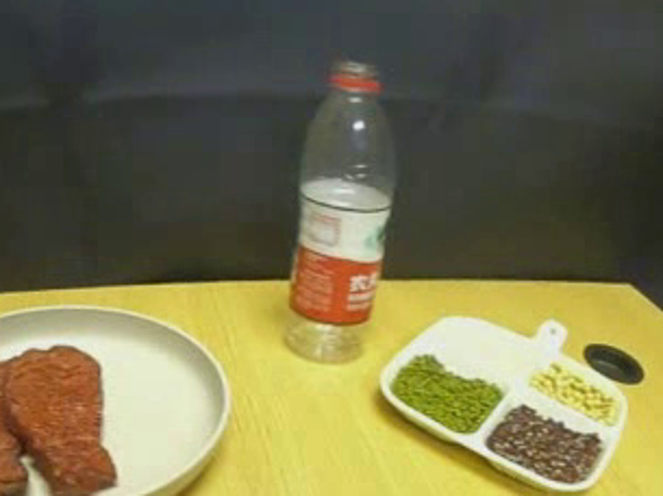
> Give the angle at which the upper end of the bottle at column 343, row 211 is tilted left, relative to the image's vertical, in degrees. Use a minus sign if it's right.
-6
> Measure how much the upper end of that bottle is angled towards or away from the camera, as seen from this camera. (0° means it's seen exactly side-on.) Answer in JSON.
{"direction": "towards", "degrees": 10}
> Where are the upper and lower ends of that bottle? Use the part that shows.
column 353, row 61 and column 321, row 361
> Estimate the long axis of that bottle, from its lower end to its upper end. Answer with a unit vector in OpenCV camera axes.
(0.13, -0.97, -0.23)
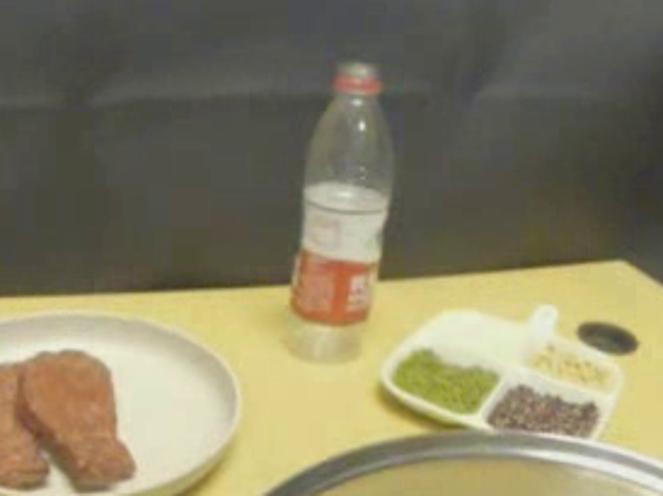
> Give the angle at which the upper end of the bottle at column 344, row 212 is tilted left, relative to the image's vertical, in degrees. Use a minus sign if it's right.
-7
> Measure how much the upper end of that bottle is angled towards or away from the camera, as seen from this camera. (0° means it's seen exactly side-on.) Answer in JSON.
{"direction": "towards", "degrees": 8}
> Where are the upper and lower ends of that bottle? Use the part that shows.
column 359, row 61 and column 321, row 361
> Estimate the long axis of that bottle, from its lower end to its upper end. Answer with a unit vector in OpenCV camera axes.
(0.12, -0.98, -0.18)
